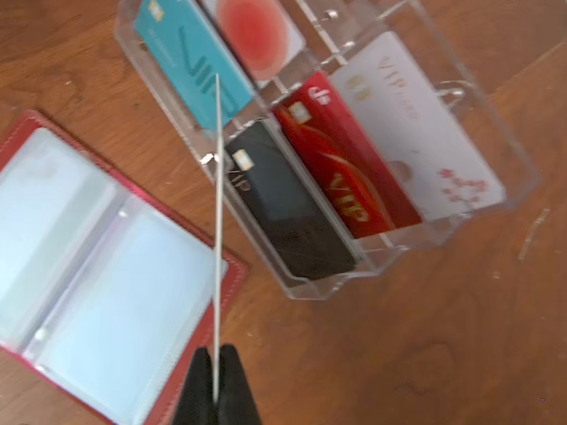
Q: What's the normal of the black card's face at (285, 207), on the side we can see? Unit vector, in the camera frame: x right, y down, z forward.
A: x=-0.50, y=0.51, z=-0.70
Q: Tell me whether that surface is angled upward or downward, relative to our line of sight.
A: Down
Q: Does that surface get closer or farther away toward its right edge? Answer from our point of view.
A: Closer
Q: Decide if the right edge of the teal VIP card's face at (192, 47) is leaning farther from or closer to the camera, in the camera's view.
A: Closer
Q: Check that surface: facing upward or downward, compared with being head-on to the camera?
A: Down
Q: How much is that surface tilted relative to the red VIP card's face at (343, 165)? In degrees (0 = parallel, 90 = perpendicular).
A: 1°
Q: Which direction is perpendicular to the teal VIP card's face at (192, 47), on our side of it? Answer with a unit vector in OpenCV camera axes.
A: x=-0.58, y=0.53, z=-0.62
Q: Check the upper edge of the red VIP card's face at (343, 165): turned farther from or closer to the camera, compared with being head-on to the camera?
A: Closer
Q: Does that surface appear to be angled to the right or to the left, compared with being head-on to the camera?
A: Left
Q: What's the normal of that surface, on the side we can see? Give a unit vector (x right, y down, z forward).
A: x=-0.58, y=0.55, z=-0.60
